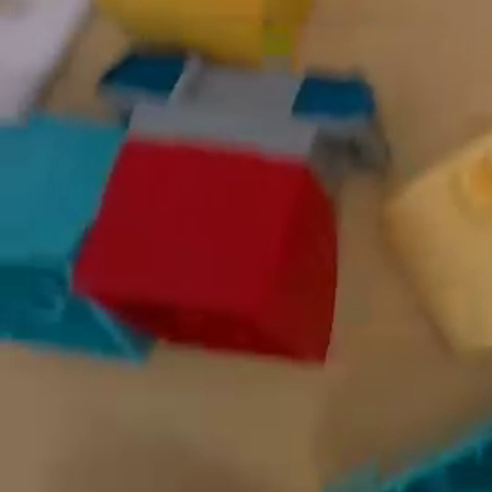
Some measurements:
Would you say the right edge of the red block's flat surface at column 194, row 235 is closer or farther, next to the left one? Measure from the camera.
Closer.
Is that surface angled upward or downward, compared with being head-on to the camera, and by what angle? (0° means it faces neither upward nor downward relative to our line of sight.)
Up by 22 deg.
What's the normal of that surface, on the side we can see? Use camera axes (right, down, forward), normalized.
[-0.34, -0.34, -0.88]
